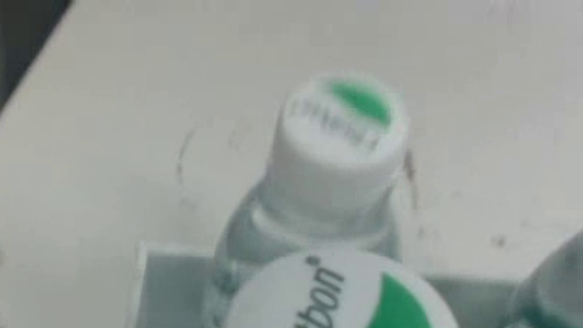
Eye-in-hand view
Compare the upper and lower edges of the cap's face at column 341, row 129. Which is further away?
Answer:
The upper edge.
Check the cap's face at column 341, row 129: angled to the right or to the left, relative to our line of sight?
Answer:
To the right.
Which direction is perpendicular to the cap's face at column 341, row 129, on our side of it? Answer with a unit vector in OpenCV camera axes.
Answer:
x=0.11, y=-0.63, z=-0.77
